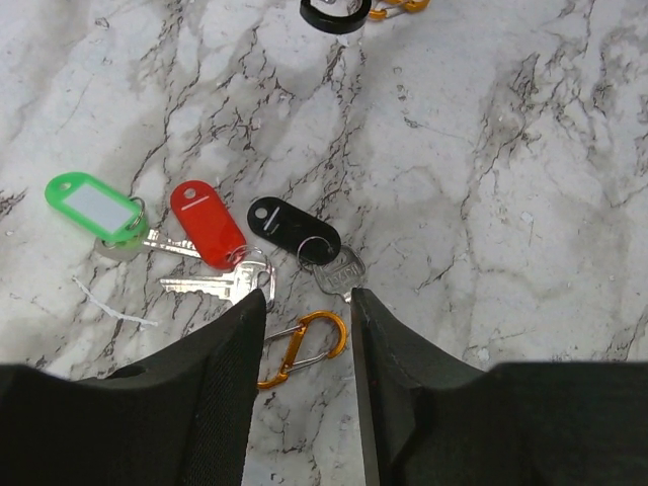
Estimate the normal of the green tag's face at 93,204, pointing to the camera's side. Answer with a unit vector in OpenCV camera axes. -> (0.17, -0.51, -0.84)
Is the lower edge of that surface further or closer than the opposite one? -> closer
